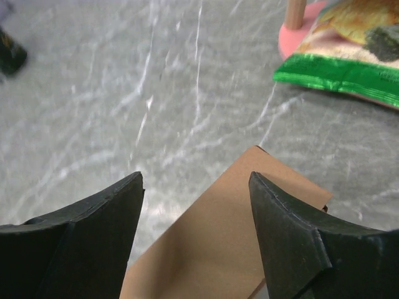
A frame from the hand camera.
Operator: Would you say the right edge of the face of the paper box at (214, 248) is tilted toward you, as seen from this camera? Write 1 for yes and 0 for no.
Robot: 1
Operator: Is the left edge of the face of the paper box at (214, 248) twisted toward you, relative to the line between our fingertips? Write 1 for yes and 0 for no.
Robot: 0
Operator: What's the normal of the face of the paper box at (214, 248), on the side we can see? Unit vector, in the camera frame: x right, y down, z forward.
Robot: [-0.26, -0.48, -0.84]
